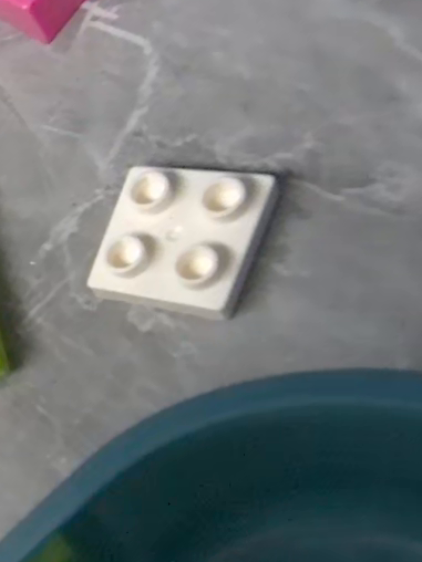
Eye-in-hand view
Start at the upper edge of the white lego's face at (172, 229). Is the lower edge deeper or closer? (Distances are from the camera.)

closer

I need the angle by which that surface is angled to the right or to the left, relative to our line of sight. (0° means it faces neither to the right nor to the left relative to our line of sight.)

12° left

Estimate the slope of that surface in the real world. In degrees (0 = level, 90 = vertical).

1°

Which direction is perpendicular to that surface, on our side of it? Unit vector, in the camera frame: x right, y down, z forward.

(-0.15, -0.31, -0.94)

